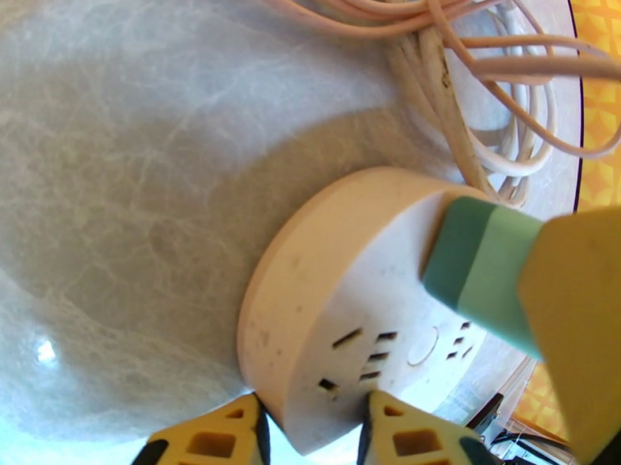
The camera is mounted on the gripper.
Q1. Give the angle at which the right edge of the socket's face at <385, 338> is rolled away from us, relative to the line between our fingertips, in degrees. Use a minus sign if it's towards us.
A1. 30

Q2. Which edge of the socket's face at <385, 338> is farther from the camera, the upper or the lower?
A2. Lower

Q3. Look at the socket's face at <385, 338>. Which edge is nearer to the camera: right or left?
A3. Left

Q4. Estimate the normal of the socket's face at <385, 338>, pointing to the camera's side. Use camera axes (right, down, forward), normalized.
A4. (0.51, 0.30, -0.80)

